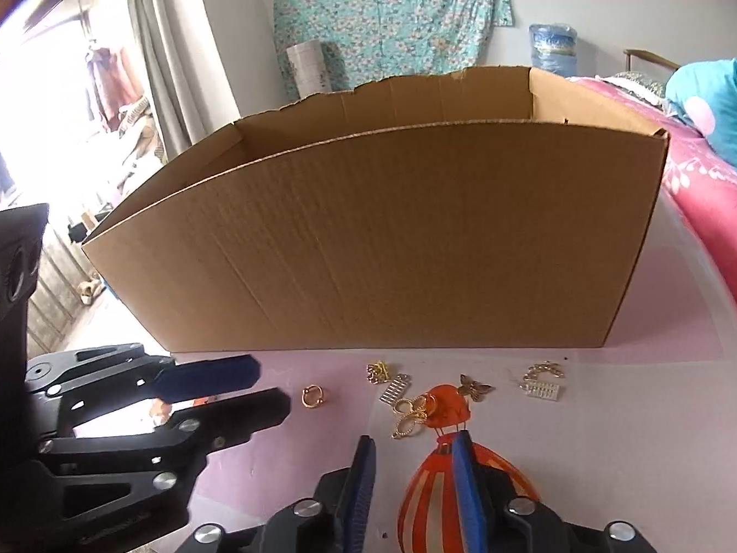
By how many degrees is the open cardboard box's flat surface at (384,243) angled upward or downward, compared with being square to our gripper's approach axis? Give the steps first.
Normal (right, down, forward): (-0.18, 0.68, -0.71)
Fingers: (0.12, 0.00, 0.99)
Result: Down by 43°
